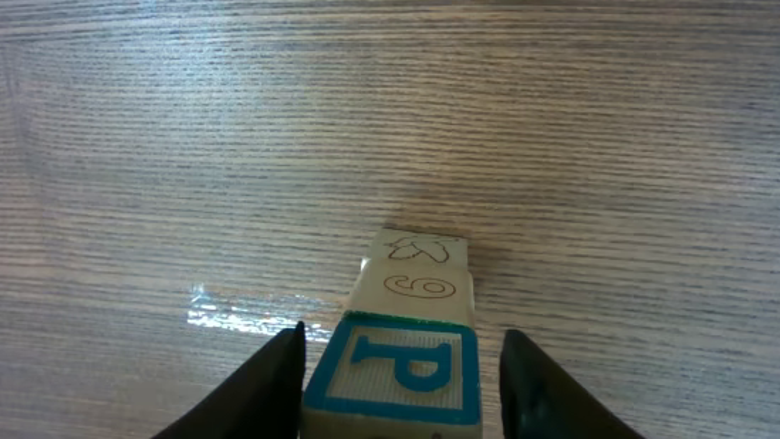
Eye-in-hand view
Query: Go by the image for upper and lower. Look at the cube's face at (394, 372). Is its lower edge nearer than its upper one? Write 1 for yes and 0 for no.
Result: 1
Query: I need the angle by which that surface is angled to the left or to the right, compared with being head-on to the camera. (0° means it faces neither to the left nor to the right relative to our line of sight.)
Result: to the right by 4°
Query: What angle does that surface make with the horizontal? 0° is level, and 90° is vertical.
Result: 87°
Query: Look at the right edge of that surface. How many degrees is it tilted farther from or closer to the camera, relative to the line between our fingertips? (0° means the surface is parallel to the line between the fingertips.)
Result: farther from the camera by 3°
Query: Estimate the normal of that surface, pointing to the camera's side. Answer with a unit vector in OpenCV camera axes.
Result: [0.04, -0.94, -0.35]
